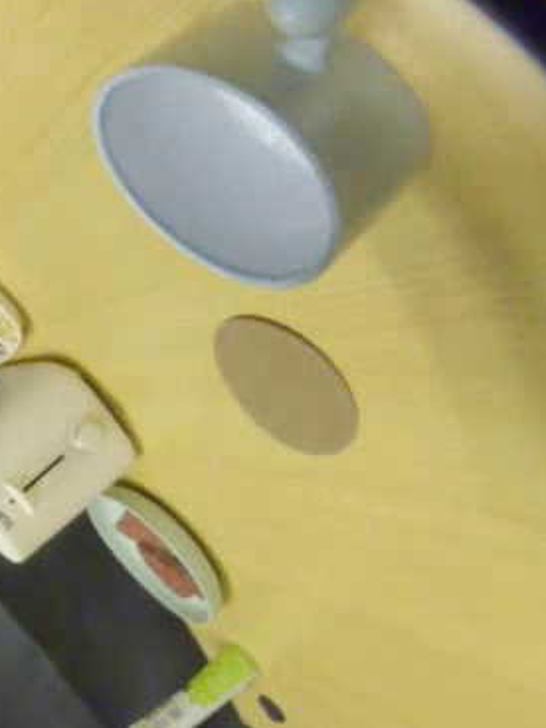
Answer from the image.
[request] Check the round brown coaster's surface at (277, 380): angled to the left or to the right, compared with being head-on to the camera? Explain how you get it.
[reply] Normal (right, down, forward): (-0.55, 0.56, -0.62)
Result: Left.
